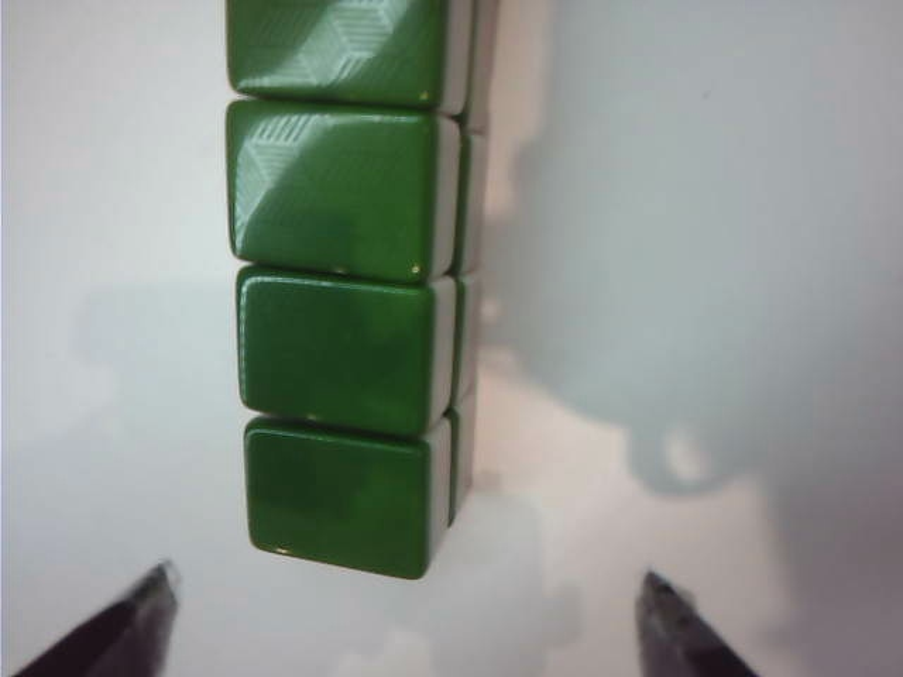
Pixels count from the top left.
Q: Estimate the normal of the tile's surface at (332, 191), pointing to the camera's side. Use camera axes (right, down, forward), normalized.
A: x=-0.29, y=0.22, z=-0.93
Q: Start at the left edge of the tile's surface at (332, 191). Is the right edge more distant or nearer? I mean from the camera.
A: Nearer.
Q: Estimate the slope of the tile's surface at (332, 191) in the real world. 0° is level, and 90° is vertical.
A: 0°.
